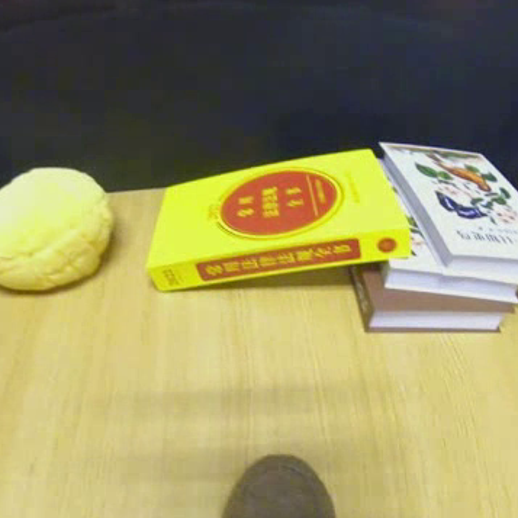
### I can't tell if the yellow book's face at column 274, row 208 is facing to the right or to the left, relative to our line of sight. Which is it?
To the left

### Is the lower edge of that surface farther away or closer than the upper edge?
Closer

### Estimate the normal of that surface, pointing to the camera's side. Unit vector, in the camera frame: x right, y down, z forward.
[-0.25, -0.73, -0.64]

